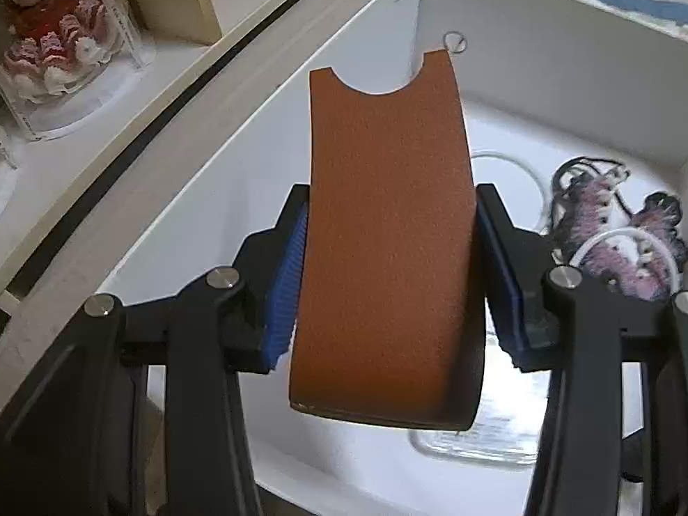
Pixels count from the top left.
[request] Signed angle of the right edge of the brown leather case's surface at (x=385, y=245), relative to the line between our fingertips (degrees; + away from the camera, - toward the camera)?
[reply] 0
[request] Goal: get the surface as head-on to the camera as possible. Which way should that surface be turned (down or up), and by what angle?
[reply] Turn it 17° down
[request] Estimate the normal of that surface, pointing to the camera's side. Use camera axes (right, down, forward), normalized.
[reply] (-0.08, -0.27, -0.96)
